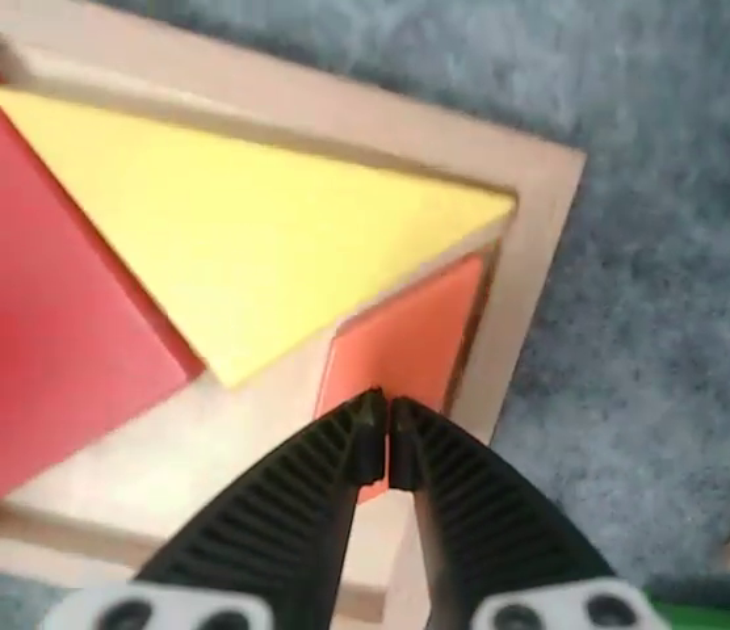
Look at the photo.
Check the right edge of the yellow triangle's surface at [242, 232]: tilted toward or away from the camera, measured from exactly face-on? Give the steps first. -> Normal (right, down, forward): (-0.13, 0.29, -0.95)
Result: Toward.
